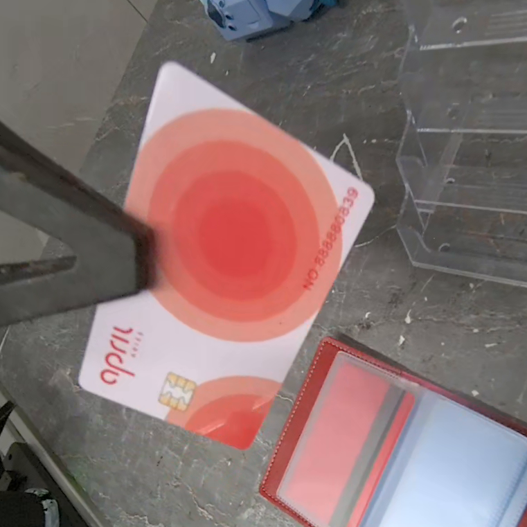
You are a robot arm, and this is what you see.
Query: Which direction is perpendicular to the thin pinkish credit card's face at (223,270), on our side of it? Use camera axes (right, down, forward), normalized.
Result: [-0.12, 0.30, -0.95]
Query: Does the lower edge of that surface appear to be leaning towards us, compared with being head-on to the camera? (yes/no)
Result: no
